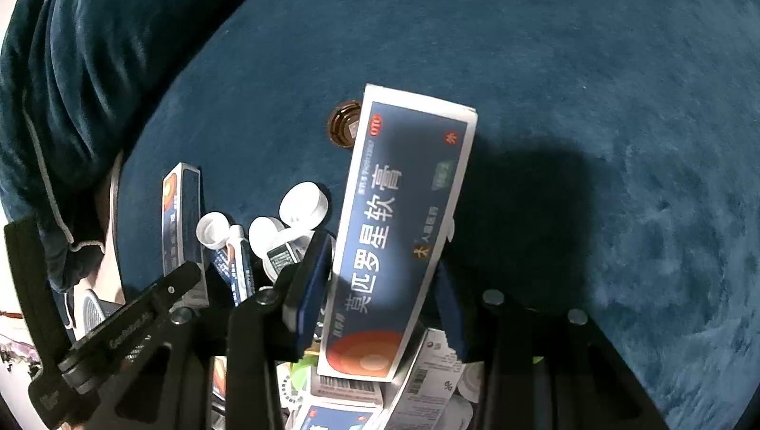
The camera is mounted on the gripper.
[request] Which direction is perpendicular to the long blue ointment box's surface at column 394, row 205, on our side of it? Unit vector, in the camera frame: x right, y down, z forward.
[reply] (-0.02, 0.36, -0.93)
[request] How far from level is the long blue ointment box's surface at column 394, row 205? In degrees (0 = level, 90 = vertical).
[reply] 31 degrees.
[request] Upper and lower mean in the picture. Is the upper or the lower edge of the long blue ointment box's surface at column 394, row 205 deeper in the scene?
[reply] Lower.
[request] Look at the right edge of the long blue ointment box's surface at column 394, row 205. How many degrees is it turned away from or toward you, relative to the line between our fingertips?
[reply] Toward by 2 degrees.
